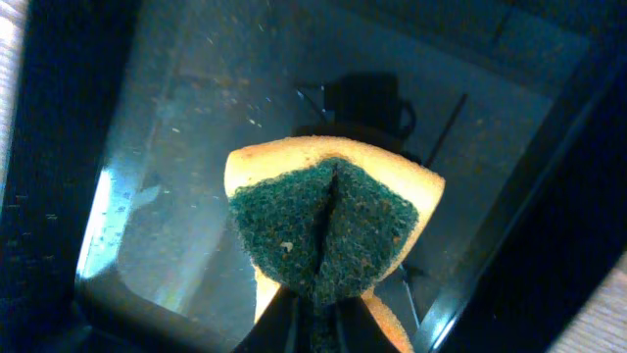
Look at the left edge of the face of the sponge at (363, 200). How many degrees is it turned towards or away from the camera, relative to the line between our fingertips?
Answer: away by 1°
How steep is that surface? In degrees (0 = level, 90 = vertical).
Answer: 22°
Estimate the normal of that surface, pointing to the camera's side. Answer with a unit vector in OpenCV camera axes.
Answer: x=-0.02, y=-0.14, z=-0.99
